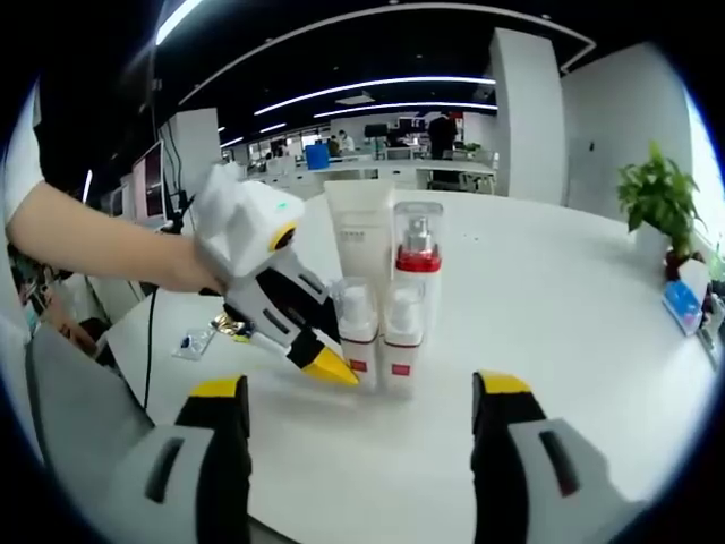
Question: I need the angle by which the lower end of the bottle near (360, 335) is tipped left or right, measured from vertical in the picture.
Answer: right by 7°

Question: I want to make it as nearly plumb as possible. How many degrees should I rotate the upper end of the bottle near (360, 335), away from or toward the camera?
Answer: turn it toward the camera by 5°

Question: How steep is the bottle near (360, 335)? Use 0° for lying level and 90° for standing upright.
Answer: 85°

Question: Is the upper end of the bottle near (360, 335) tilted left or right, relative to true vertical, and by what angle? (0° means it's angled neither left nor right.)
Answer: 0°

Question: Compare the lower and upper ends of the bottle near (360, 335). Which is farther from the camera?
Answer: lower

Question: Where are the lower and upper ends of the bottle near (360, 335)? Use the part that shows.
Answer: (367, 392) and (353, 278)

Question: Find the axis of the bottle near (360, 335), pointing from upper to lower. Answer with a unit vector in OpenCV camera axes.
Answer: x=0.09, y=0.90, z=0.42

